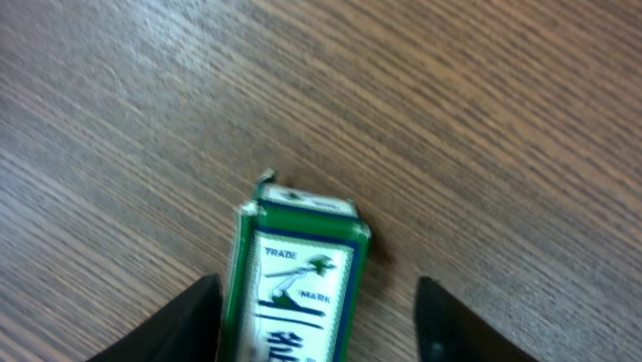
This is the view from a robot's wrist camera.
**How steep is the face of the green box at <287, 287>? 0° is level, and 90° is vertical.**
7 degrees

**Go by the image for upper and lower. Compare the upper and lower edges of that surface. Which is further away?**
lower

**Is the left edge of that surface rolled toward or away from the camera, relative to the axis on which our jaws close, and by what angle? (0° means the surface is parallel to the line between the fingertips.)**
4 degrees toward

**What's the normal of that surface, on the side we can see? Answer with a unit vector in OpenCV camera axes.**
x=0.07, y=0.15, z=-0.99

